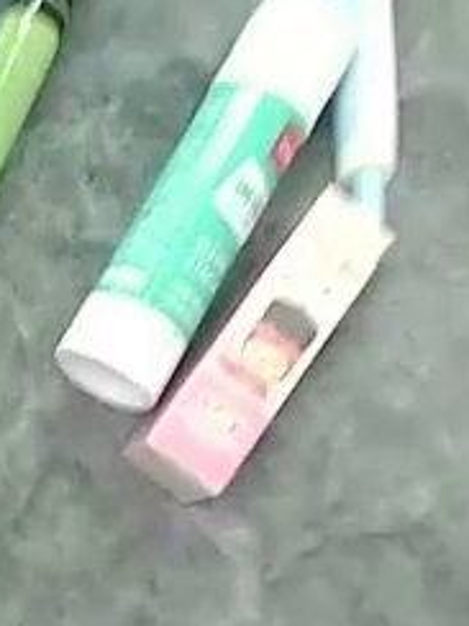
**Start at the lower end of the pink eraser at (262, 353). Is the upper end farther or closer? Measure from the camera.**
Farther

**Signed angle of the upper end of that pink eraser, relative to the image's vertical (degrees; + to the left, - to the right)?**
-35

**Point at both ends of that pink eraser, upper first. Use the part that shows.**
(365, 207) and (166, 488)

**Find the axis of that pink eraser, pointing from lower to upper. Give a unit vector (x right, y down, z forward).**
(0.52, -0.76, 0.39)

